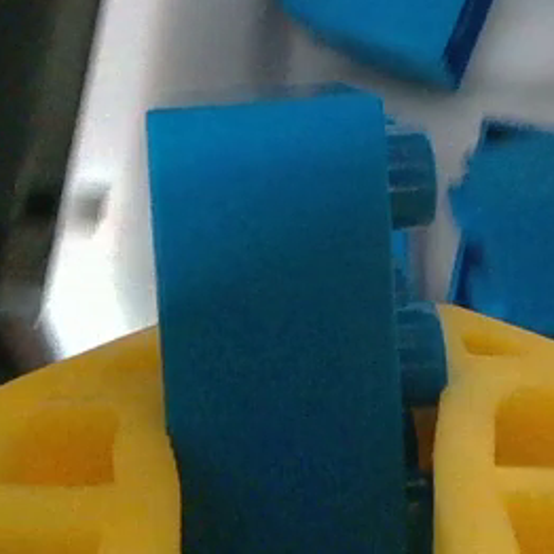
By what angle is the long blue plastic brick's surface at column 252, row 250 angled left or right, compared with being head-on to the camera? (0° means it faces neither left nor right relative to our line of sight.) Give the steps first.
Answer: Normal (right, down, forward): (0.01, 0.29, -0.96)
Result: 1 deg left
